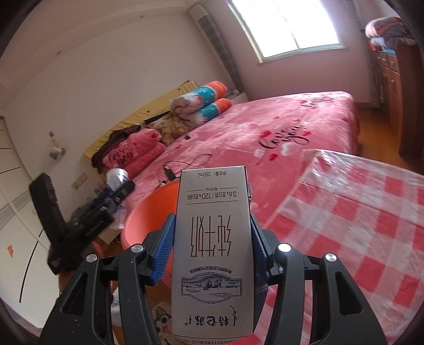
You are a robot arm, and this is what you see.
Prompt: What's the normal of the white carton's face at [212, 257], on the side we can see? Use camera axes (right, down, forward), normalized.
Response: x=-0.15, y=-0.54, z=-0.83

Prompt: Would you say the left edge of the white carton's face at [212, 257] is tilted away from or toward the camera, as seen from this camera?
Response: Away from the camera.

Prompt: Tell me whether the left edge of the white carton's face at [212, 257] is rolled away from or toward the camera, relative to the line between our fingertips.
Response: Away from the camera.

